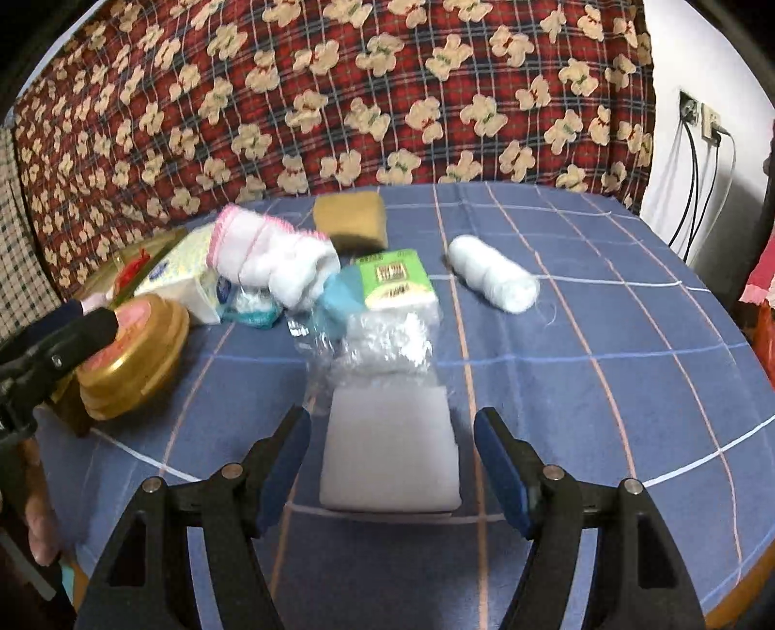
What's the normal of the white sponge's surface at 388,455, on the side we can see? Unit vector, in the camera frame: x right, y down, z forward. [-0.13, -0.73, -0.67]
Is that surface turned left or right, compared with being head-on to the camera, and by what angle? 8 degrees left.
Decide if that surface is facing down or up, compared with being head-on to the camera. Up.
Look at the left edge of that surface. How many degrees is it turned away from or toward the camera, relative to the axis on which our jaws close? 7 degrees away.
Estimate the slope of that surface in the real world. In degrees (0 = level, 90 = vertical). 3 degrees.
